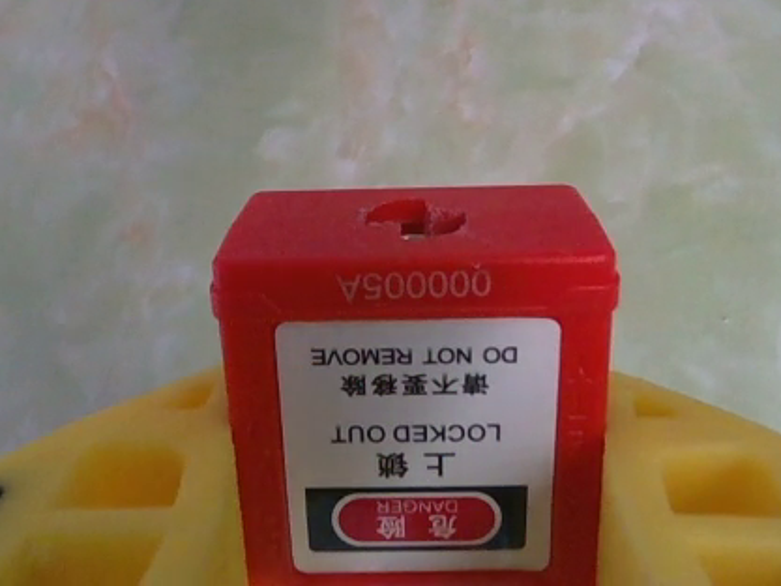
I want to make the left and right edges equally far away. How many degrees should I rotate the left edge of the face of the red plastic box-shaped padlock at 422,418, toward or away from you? Turn it away from me by 2 deg
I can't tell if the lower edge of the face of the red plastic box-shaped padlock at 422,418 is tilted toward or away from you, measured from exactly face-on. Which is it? Away from me
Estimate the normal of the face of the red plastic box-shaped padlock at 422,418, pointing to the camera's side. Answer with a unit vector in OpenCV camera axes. (-0.01, 0.44, -0.90)
